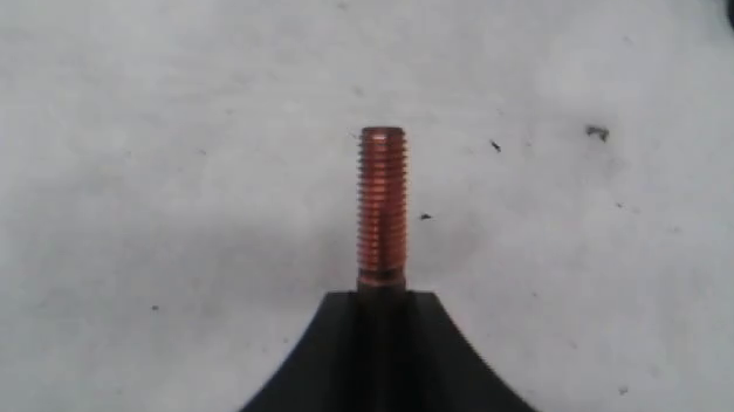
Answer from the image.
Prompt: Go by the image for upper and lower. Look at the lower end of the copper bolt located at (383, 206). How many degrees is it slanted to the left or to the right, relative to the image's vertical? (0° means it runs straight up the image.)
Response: 2° to the left

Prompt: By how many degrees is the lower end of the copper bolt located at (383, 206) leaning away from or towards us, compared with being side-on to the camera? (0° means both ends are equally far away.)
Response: 3° away from us

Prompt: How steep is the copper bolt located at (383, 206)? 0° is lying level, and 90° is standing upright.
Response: 2°

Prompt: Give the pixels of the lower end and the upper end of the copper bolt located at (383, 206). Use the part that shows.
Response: (381, 287) and (385, 127)

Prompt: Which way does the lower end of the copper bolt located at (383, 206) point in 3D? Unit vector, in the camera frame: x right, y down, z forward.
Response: x=-0.03, y=1.00, z=0.05

